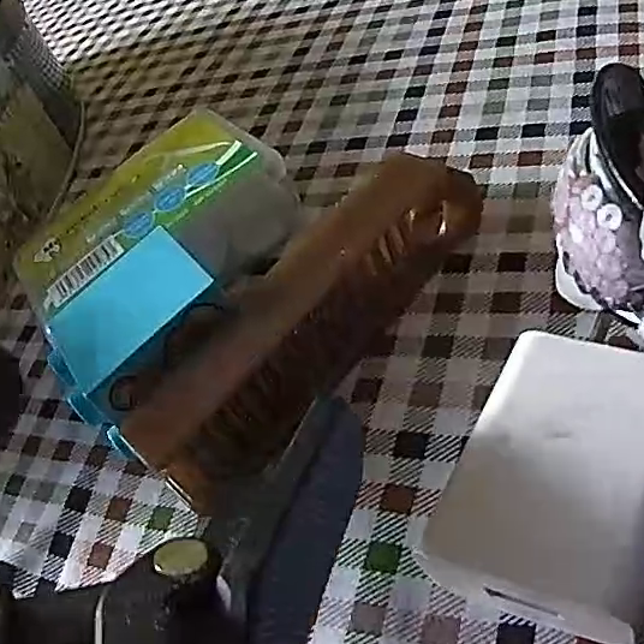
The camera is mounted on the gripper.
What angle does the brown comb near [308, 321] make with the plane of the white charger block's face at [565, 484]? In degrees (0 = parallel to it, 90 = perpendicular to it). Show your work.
Ends: upper [456, 163]; lower [165, 482]
Axis, lower to upper (right, down, forward): x=0.65, y=-0.71, z=0.26
Other normal: x=-0.37, y=-0.60, z=-0.71
Result: 0 degrees

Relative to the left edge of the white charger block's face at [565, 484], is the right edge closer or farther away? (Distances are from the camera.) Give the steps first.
Normal (right, down, forward): x=-0.37, y=-0.60, z=-0.71
Result: closer

